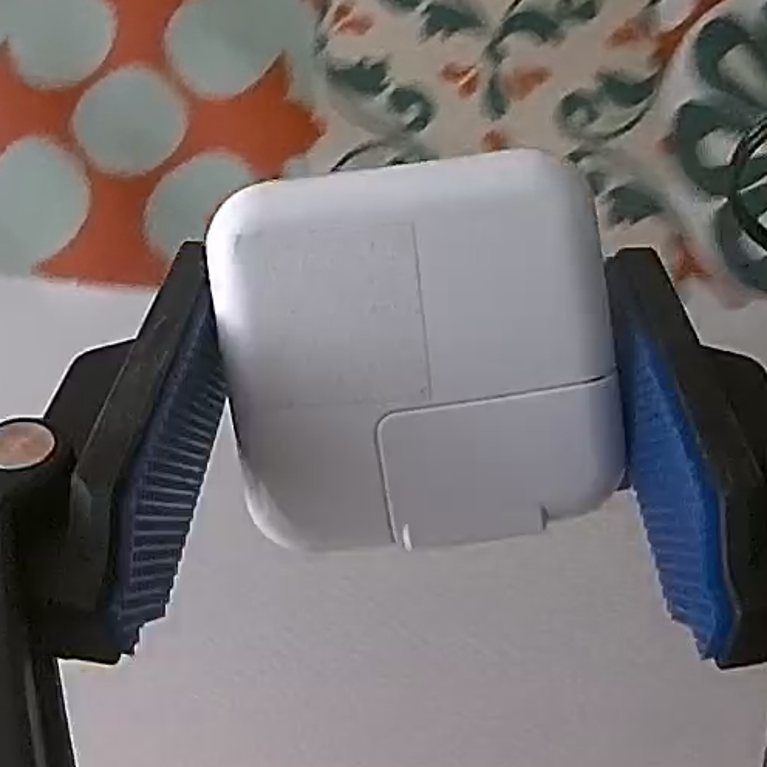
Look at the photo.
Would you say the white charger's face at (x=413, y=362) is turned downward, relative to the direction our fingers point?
No

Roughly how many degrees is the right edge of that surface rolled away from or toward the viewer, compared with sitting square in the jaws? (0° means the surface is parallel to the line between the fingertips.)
0 degrees

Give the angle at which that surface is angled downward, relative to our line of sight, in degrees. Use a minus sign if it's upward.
10

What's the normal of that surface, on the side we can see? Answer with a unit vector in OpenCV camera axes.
(-0.01, 0.20, -0.98)

